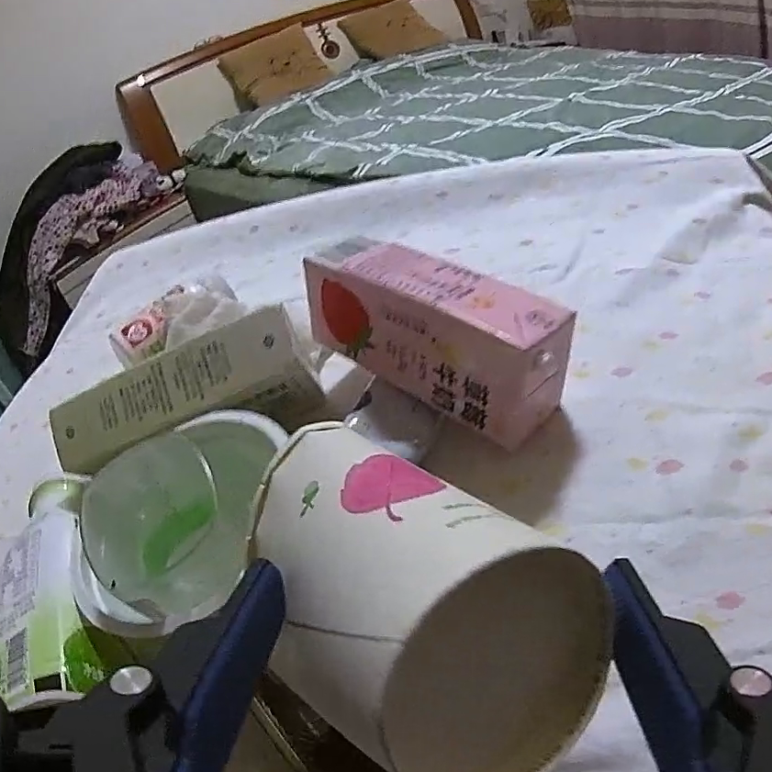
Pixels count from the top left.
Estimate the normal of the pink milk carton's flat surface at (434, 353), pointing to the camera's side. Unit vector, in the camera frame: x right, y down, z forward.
x=-0.68, y=0.47, z=-0.56
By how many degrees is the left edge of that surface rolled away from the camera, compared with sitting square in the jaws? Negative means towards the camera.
39
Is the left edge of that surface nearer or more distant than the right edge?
More distant.
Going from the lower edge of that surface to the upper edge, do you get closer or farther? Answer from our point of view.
Closer.
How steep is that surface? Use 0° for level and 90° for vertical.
80 degrees.
